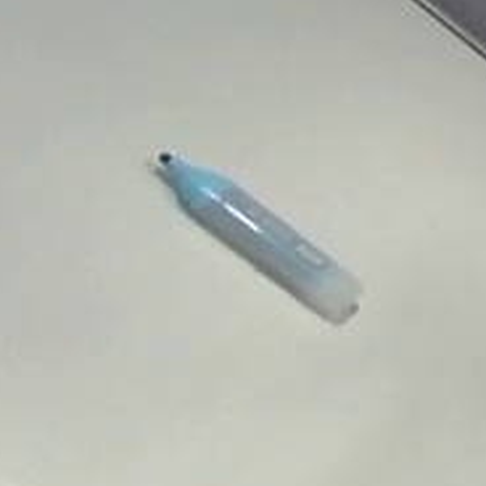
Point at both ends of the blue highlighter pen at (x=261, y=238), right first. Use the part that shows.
(x=355, y=310) and (x=158, y=158)
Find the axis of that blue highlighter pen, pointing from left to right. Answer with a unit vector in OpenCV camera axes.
x=0.74, y=0.63, z=-0.23
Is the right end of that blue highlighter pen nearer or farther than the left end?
nearer
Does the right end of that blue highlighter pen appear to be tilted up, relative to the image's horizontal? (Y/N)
N
